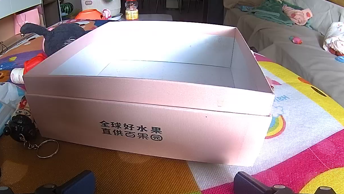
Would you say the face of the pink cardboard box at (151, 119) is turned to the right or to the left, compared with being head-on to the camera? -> Left.
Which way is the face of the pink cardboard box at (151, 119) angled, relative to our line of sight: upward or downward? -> Down.
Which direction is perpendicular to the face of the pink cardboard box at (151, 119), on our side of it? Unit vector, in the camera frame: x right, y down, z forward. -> (-0.15, 0.52, -0.84)
